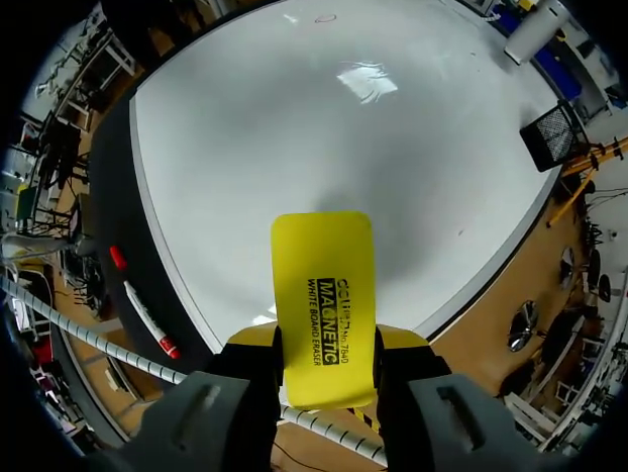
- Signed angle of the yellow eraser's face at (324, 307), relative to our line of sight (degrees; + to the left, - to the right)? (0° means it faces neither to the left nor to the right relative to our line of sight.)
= 0
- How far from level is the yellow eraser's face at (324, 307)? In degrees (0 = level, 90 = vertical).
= 4°
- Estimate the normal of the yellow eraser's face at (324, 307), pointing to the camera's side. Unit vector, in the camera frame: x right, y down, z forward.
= [-0.05, -0.14, -0.99]
